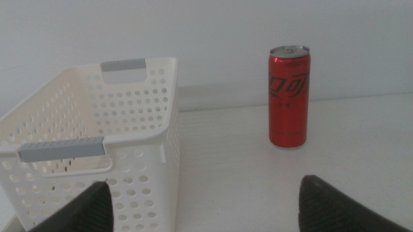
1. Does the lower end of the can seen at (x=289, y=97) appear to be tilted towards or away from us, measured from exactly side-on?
away
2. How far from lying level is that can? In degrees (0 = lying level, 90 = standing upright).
82°
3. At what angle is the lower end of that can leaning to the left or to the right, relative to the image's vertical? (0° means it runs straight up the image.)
left by 3°
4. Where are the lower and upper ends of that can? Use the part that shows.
(x=286, y=148) and (x=291, y=45)
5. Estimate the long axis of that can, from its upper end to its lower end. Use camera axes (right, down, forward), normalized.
x=0.10, y=0.84, z=0.53
